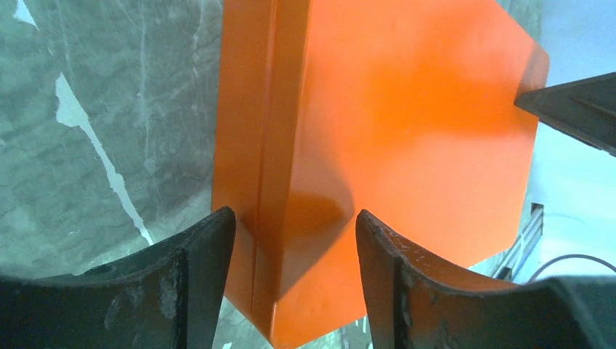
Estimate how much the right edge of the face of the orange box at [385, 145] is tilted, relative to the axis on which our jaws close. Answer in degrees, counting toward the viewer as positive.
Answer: -40
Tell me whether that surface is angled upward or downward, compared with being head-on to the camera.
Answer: down
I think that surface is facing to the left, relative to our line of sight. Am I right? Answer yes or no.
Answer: no
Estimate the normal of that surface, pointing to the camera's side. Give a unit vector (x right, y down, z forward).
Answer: [0.64, 0.18, -0.75]
